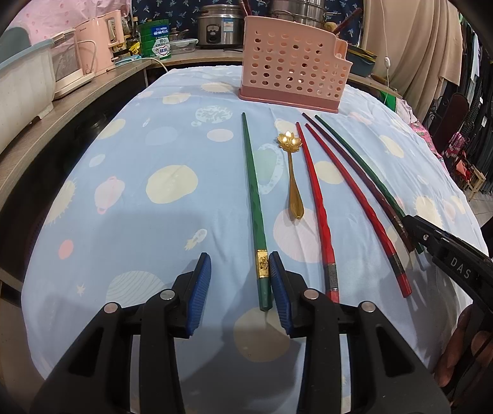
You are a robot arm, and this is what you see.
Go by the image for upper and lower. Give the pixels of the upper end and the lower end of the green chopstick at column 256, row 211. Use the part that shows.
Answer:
column 243, row 112 and column 266, row 311
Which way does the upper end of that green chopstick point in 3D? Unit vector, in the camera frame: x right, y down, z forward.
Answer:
[-0.07, -0.79, 0.61]
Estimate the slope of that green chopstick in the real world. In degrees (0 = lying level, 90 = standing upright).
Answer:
1 degree
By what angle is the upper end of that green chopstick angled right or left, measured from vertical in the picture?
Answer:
left by 7 degrees
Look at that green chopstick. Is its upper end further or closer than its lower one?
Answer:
further
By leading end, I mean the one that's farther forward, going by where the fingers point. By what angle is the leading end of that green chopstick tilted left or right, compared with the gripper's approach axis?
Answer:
left by 3 degrees
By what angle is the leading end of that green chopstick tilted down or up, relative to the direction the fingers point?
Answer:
up by 37 degrees
